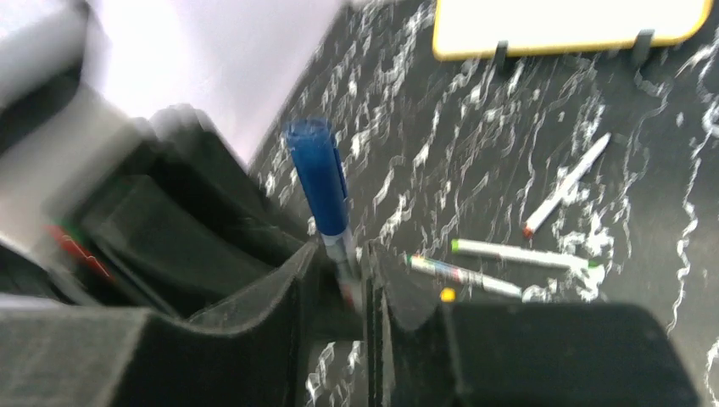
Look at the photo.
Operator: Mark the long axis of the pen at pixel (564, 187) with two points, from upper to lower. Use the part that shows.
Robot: (610, 134) and (523, 234)
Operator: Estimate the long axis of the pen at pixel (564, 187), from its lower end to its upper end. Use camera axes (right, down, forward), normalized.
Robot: (0.66, -0.75, 0.02)
